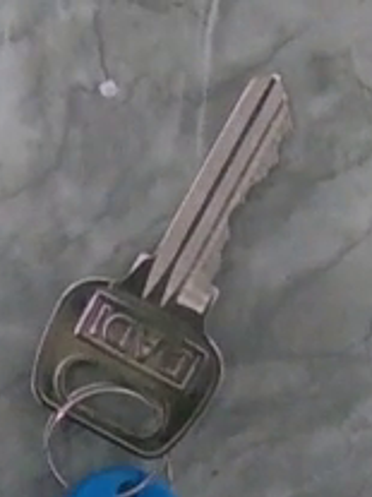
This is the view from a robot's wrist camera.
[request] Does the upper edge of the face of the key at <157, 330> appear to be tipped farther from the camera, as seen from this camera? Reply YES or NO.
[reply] NO
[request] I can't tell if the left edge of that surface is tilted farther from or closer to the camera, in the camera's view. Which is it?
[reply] closer
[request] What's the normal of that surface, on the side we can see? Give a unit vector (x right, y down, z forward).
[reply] [0.31, 0.12, -0.94]
